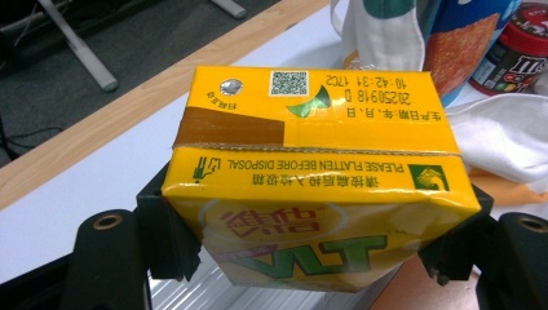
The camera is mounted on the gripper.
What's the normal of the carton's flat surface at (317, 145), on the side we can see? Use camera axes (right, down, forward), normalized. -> [-0.01, -0.49, -0.87]
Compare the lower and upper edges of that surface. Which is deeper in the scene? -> upper
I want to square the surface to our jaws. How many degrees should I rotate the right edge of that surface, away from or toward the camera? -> turn it 1 degree away from the camera
